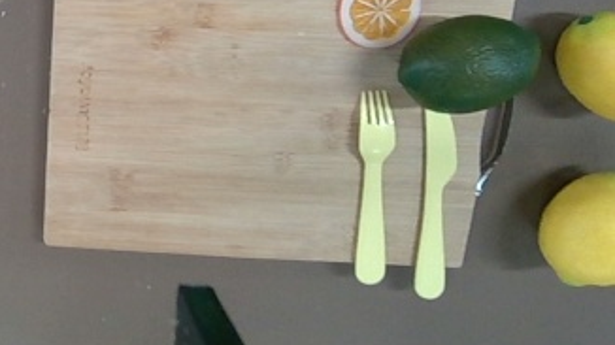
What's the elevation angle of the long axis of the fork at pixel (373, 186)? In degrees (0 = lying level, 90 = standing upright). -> 3°
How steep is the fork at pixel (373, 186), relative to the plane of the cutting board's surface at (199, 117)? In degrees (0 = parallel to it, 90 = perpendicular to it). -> 3°
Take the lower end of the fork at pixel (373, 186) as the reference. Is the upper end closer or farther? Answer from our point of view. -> closer
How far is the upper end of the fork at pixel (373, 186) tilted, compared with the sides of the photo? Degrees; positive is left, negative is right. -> -3
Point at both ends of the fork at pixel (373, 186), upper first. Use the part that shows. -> (378, 91) and (367, 284)
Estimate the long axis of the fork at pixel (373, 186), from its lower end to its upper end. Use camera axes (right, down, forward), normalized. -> [0.05, -0.89, -0.45]
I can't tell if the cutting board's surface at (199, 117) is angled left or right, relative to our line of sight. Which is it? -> right
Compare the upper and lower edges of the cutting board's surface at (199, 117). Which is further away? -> the lower edge
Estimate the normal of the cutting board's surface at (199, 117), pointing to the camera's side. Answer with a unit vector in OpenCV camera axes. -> [0.28, 0.39, -0.87]
